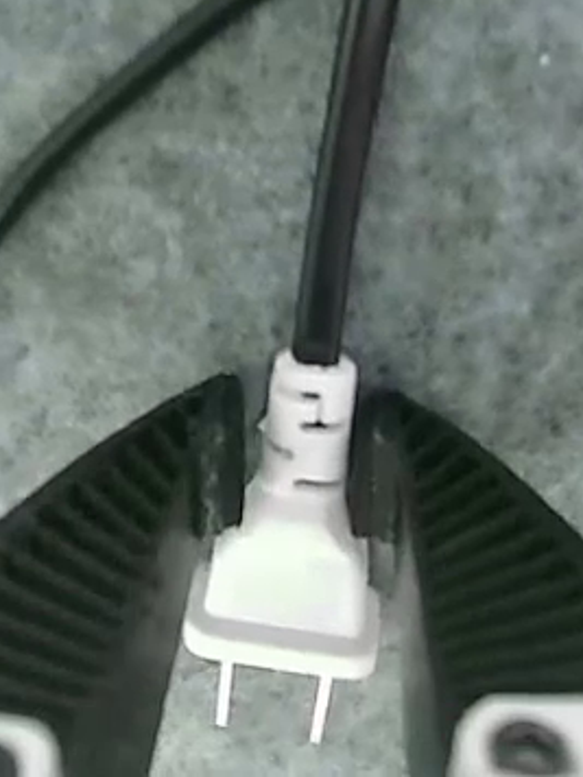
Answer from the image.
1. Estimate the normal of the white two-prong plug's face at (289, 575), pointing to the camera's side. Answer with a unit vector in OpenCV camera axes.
x=-0.11, y=0.43, z=-0.90
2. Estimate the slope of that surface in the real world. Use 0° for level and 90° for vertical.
5°.
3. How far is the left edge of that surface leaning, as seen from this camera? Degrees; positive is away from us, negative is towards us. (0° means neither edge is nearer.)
8
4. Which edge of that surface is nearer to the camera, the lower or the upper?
Upper.
